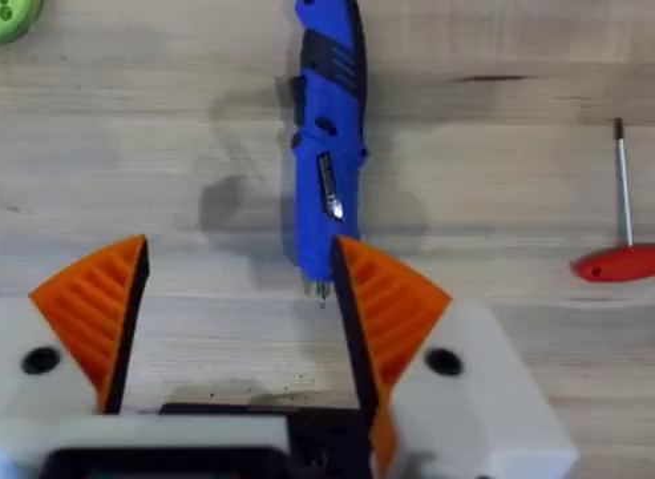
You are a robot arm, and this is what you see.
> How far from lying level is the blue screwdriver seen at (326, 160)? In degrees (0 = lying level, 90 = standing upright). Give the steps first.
Ends: upper (340, 0); lower (313, 305)
Axis, lower to upper (right, down, forward): [0.09, -0.98, -0.17]
Up: [0.15, 0.22, -0.96]
Result: 2 deg.
